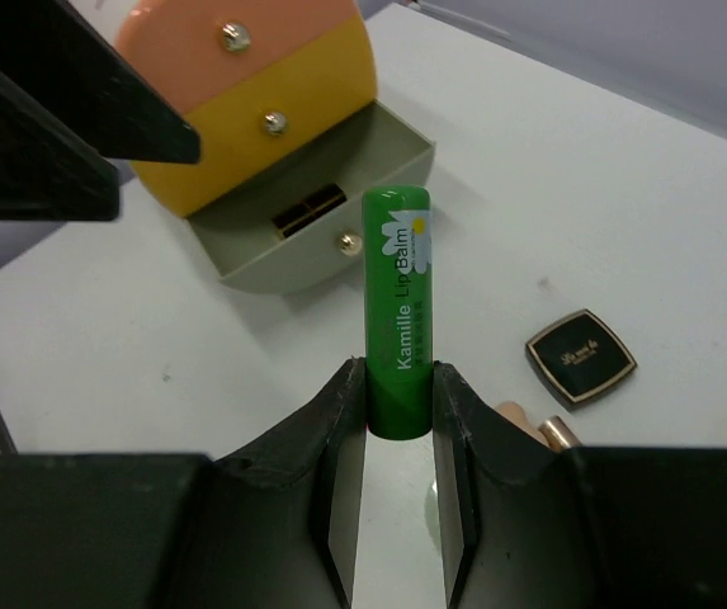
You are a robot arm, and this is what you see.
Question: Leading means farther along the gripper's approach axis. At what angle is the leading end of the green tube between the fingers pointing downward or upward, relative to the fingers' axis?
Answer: Up by 48°.

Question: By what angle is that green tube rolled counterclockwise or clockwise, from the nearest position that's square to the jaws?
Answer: CCW by 1°.

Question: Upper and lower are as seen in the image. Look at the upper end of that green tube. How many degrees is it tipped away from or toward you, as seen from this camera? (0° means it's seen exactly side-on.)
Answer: Toward by 9°.

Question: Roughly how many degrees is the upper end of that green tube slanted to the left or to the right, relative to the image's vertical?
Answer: Left by 1°.

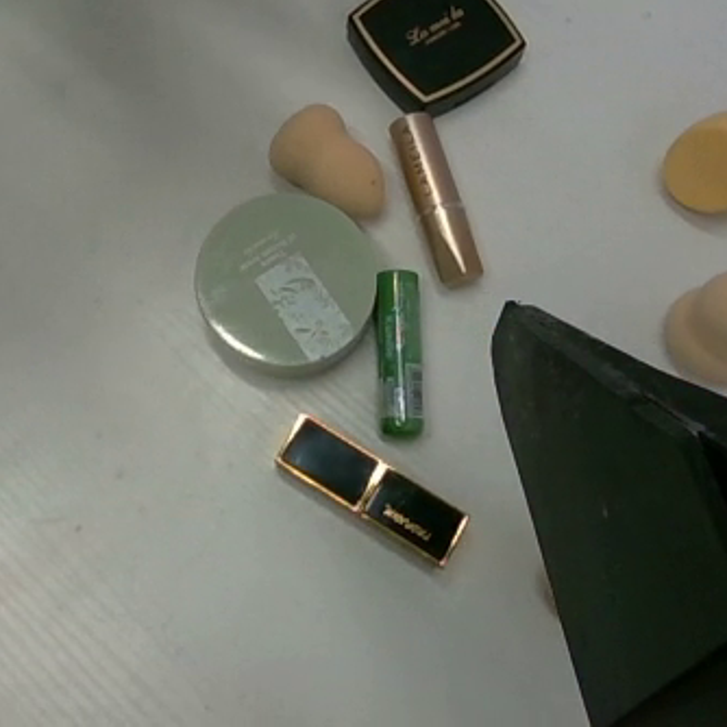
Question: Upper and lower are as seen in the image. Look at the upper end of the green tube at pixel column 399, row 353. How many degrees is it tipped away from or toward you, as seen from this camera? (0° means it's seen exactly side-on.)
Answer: Away by 11°.

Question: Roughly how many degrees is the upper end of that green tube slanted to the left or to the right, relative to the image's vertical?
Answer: Left by 1°.

